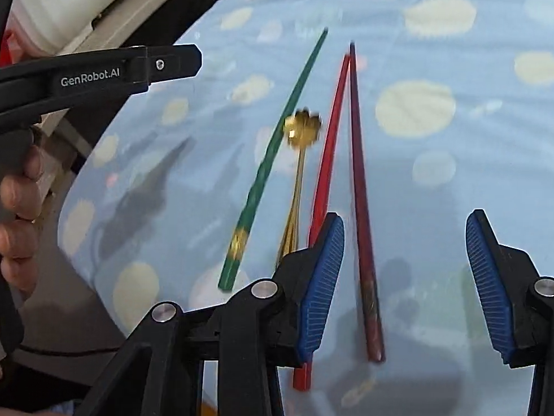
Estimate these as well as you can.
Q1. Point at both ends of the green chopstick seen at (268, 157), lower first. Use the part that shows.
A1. (223, 291) and (326, 28)

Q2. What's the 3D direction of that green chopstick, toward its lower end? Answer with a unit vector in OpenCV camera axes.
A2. [-0.30, 0.88, -0.38]

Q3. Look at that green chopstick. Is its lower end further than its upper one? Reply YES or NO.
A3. NO

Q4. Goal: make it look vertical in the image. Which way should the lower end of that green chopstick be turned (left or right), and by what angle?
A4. turn it right by 21 degrees

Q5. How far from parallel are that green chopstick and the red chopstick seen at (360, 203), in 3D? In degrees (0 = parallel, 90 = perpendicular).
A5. 14 degrees

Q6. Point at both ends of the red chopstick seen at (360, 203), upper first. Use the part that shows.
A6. (352, 42) and (377, 363)

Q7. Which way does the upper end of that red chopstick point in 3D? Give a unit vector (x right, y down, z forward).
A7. [0.08, -0.86, 0.50]

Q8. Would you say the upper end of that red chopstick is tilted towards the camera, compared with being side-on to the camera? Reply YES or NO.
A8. NO

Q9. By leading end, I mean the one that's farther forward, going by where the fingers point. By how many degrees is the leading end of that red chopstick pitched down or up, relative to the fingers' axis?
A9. up by 34 degrees

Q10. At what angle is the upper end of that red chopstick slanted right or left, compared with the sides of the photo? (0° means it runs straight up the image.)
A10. left by 4 degrees

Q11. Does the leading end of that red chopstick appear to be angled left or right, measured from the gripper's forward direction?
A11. left

